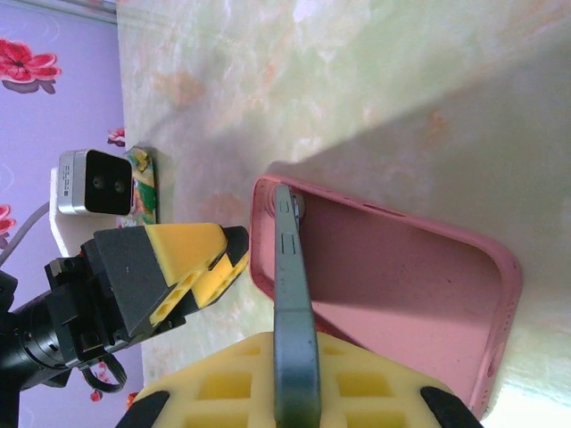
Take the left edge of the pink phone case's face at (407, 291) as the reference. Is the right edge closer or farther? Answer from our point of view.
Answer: closer
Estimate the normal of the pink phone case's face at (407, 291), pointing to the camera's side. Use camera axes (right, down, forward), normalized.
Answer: (-0.81, 0.05, -0.58)
